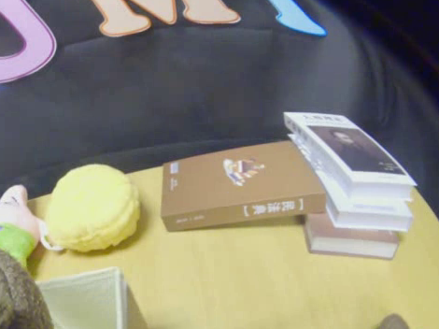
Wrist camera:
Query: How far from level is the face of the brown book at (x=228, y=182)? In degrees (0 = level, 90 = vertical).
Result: 9 degrees
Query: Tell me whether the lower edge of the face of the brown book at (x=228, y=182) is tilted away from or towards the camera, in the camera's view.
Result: towards the camera
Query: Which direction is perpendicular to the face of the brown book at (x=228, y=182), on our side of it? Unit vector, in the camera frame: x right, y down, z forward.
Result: x=-0.24, y=-0.81, z=-0.54
